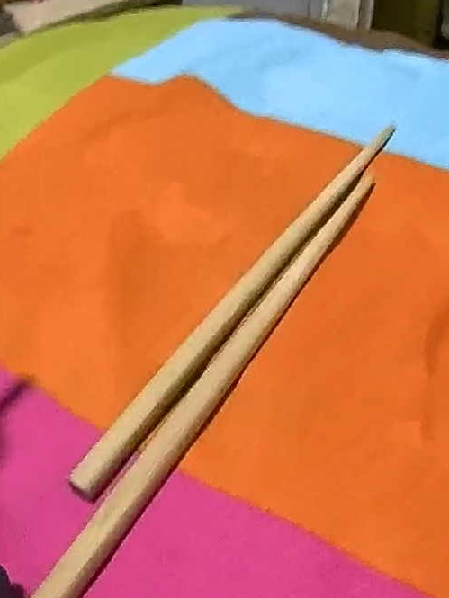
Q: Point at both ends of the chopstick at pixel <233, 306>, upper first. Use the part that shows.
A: <393, 127> and <78, 493>
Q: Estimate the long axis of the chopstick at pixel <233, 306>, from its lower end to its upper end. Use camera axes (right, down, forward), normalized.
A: (0.52, -0.59, 0.61)
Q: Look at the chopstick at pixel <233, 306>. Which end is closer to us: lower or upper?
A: lower
